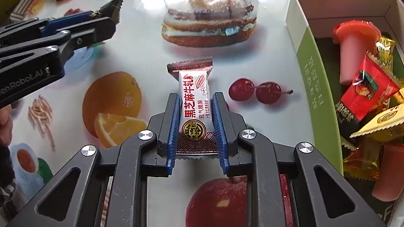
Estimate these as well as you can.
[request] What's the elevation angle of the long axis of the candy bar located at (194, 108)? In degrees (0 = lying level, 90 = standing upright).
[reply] 3 degrees
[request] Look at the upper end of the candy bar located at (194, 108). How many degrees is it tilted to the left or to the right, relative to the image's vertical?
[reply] 4 degrees to the left
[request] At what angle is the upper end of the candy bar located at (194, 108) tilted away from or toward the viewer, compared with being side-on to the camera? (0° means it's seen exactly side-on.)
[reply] 22 degrees away from the viewer
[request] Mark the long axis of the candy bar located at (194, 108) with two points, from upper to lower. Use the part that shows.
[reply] (190, 59) and (198, 157)
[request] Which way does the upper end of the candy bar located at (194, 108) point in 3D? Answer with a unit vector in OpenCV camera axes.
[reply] (-0.09, -0.94, 0.32)
